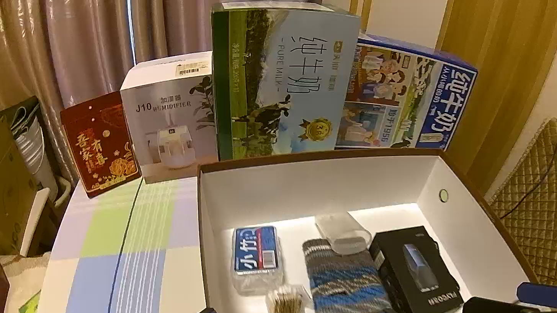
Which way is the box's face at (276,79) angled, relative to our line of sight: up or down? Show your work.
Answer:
Normal (right, down, forward): (0.22, 0.59, -0.77)
Result: down
